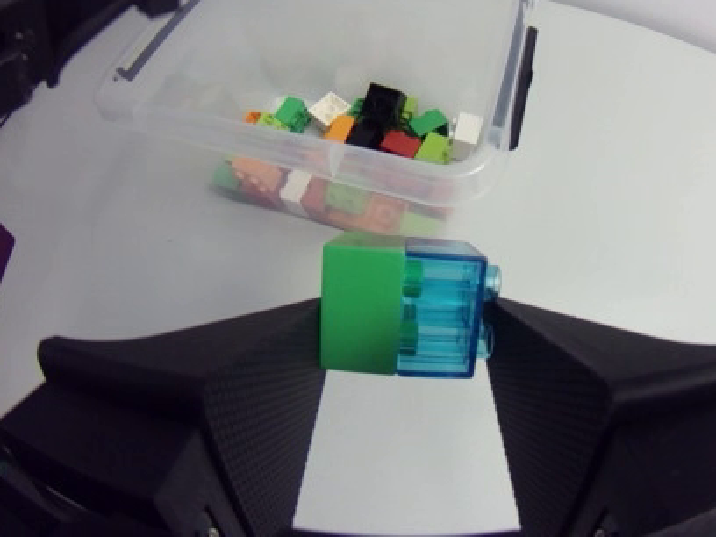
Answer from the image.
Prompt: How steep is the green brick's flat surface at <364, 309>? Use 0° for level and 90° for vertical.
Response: 24 deg

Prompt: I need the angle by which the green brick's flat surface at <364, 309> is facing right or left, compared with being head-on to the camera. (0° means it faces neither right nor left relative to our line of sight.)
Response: left by 6 deg

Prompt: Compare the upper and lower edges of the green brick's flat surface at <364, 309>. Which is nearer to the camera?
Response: the upper edge

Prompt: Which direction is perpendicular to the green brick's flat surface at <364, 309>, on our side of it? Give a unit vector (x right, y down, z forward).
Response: (-0.11, 0.10, -0.99)

